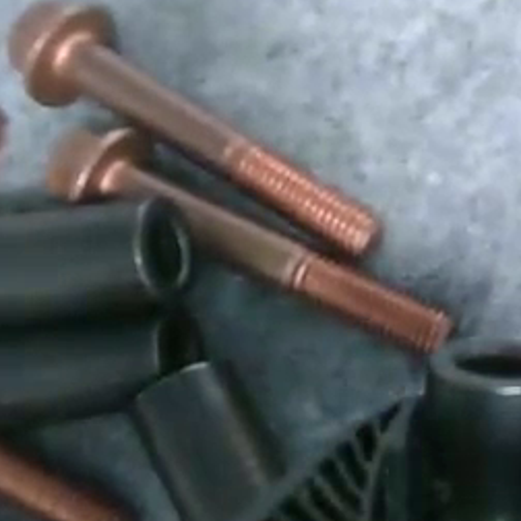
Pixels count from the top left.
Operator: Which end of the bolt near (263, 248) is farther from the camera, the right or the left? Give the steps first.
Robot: Ends: right (442, 346); left (61, 138)
Axis, left to right (right, down, forward): x=0.82, y=0.47, z=-0.32
Result: Left
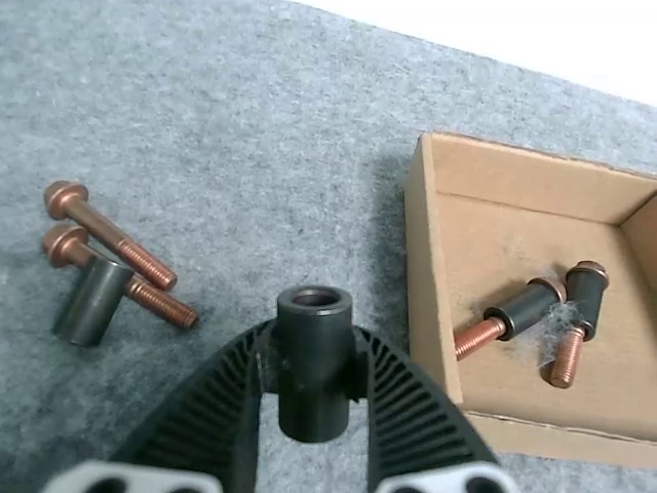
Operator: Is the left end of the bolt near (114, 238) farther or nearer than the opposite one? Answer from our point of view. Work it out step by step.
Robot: Ends: left (49, 186); right (173, 285)
Axis, right to left (right, down, forward): x=-0.79, y=-0.58, z=0.20
Result: Farther
